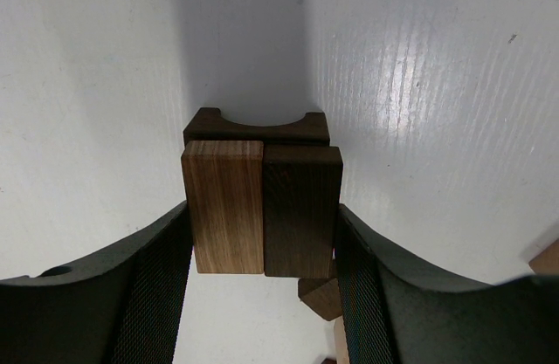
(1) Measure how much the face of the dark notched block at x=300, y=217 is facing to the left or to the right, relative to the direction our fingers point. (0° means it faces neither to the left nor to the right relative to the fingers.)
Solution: left by 1 deg
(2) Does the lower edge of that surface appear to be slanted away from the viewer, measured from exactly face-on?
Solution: yep
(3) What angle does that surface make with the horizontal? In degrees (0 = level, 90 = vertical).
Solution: 2 deg
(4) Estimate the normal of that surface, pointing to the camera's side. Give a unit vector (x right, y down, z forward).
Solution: [-0.03, 0.51, -0.86]
